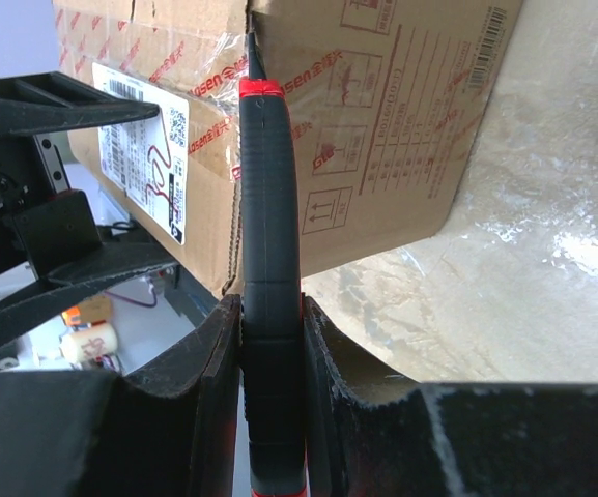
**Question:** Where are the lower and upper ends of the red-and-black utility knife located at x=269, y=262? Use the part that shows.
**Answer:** x=276, y=496 and x=263, y=32

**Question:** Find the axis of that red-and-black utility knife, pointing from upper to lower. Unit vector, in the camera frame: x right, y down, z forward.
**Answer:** x=0.03, y=1.00, z=-0.05

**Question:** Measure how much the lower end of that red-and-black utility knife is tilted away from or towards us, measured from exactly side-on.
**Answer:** towards by 1 degree

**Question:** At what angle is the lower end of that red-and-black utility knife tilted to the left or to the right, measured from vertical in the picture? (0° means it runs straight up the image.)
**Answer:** right by 2 degrees

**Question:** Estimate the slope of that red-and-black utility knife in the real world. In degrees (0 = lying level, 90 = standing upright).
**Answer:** 12 degrees

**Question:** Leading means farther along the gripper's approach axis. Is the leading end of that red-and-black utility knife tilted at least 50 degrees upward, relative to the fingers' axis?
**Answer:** no

